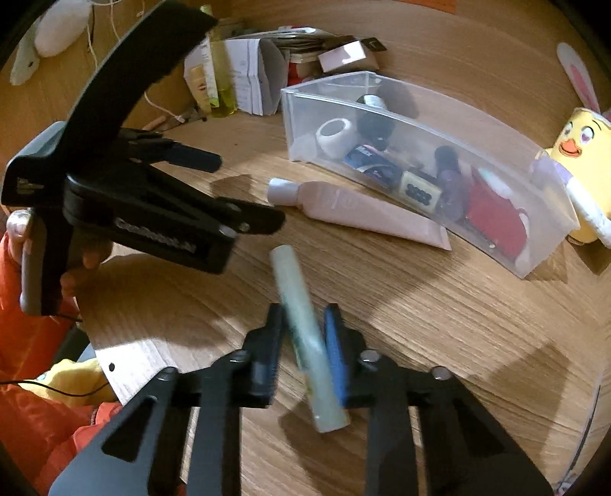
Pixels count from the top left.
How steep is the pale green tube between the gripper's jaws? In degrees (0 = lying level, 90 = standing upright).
0°

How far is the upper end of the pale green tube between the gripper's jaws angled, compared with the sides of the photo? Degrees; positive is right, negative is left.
-16

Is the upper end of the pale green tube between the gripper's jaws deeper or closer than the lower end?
deeper

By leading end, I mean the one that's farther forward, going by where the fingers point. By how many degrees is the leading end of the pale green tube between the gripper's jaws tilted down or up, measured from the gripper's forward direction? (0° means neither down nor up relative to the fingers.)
38° up

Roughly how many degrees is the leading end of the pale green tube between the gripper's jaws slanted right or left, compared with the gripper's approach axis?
18° left

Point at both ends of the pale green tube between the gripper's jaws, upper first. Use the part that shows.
(281, 245) and (333, 430)

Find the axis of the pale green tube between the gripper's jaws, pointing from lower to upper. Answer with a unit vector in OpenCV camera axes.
x=-0.26, y=-0.76, z=0.60

